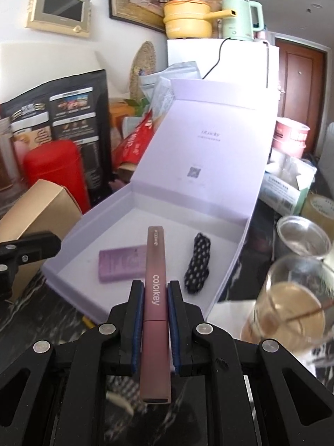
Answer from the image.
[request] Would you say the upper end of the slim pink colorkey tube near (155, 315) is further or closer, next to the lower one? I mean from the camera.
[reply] further
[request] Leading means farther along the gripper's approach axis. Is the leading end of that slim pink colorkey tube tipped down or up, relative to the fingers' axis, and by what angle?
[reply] 15 deg up
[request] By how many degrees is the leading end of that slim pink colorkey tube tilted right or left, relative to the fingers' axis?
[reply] 0 deg
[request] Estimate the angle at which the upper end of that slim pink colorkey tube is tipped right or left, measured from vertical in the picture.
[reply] 0 deg
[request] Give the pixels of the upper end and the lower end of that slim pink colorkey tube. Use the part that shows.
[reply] (155, 225) and (155, 403)
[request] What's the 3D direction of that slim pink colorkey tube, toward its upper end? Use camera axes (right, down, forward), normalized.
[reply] [-0.05, -0.47, 0.88]
